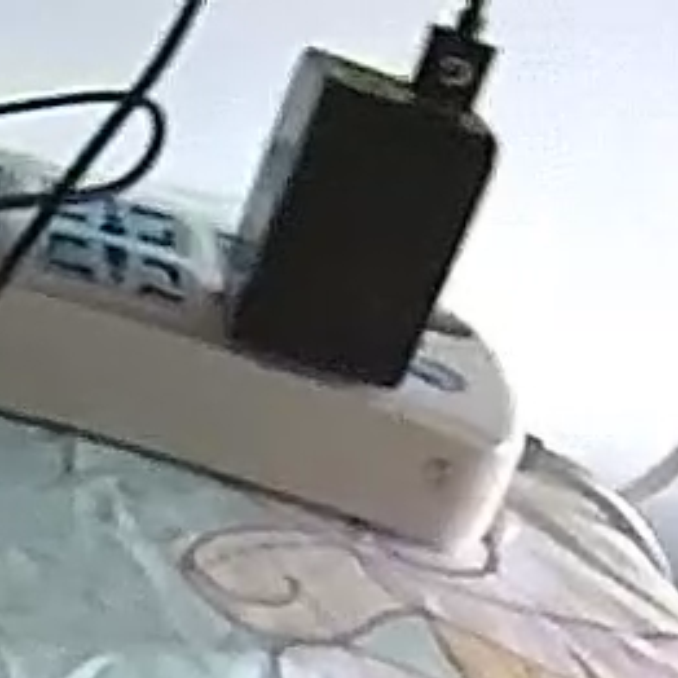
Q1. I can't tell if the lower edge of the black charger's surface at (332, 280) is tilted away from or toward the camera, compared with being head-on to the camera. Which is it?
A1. away

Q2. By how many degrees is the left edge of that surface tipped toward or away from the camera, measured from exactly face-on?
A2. 5° toward

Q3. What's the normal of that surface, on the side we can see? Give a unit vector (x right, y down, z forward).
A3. x=0.08, y=0.37, z=-0.93

